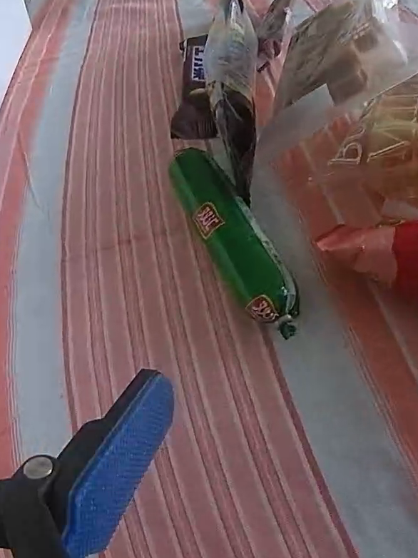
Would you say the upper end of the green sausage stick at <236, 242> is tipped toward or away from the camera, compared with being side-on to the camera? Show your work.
Ends: upper <182, 149>; lower <294, 334>
Axis, lower to upper (right, down, forward): x=-0.41, y=-0.75, z=0.51
Result: Away
